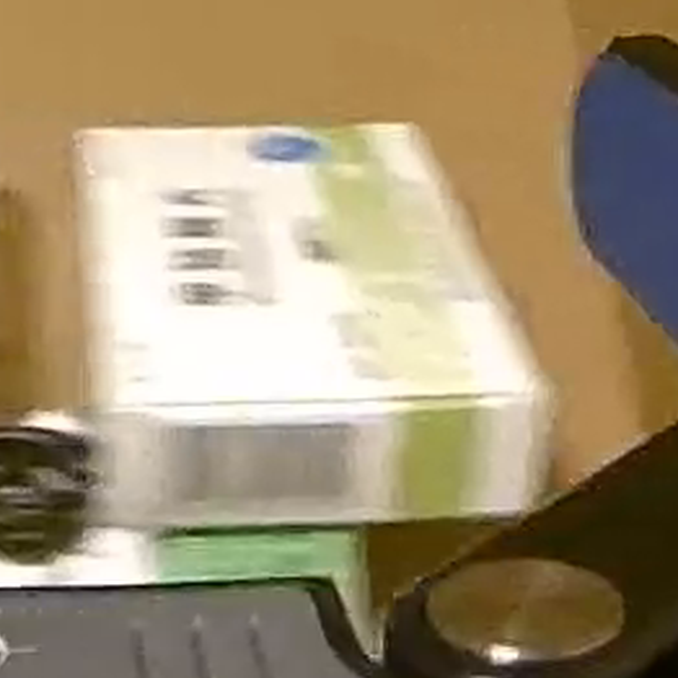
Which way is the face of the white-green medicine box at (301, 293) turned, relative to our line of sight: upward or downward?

up

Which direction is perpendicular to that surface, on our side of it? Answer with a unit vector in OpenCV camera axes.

(0.05, -0.82, -0.57)

